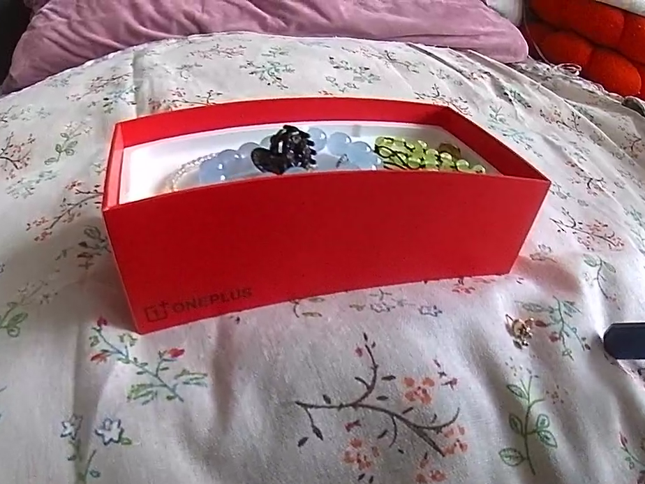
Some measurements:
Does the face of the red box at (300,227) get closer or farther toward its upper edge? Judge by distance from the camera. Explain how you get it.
Normal (right, down, forward): [0.33, 0.55, -0.77]
Result: closer
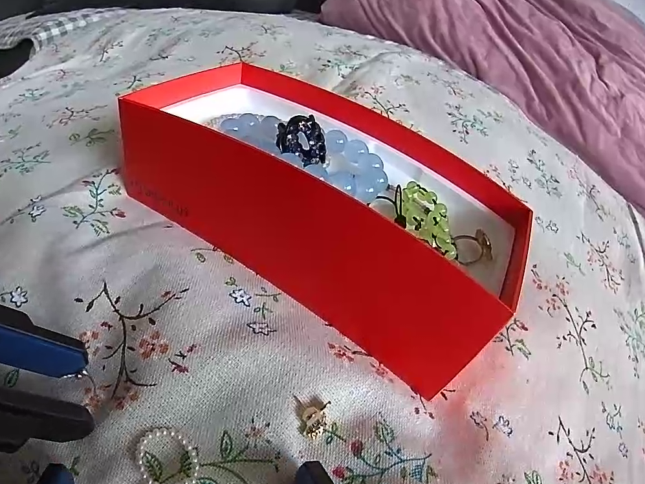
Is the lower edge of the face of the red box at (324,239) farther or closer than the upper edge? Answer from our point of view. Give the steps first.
Normal (right, down, forward): [-0.49, 0.42, -0.76]
Result: farther
